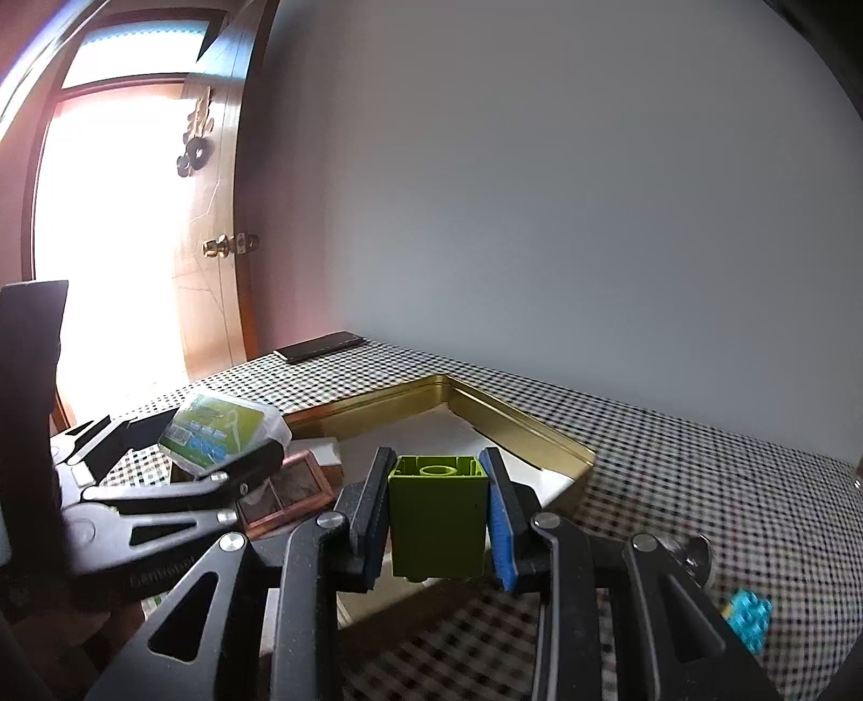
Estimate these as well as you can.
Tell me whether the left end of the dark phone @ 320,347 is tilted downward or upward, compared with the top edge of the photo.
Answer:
down
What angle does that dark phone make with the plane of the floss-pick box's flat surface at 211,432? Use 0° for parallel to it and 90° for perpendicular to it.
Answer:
20 degrees
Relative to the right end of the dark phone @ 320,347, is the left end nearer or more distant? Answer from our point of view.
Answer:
nearer
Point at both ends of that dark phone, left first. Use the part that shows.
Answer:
276,359 and 365,335
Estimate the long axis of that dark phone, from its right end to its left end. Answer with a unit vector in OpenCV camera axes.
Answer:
[-0.71, 0.23, -0.67]
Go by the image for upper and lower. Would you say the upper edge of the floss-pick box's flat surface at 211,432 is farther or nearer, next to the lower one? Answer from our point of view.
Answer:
farther
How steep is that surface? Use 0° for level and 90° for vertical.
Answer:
25 degrees
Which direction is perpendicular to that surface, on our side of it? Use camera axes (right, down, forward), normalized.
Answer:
[-0.06, -0.72, -0.69]
